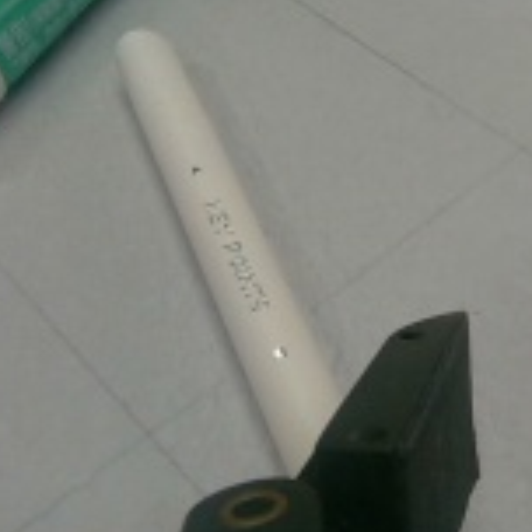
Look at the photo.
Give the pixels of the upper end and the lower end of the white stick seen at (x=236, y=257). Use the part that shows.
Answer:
(x=134, y=29) and (x=326, y=457)
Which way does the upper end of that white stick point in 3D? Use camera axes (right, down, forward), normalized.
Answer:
x=-0.29, y=-0.69, z=0.67
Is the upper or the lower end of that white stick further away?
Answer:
upper
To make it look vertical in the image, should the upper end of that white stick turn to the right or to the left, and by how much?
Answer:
turn it 24° right
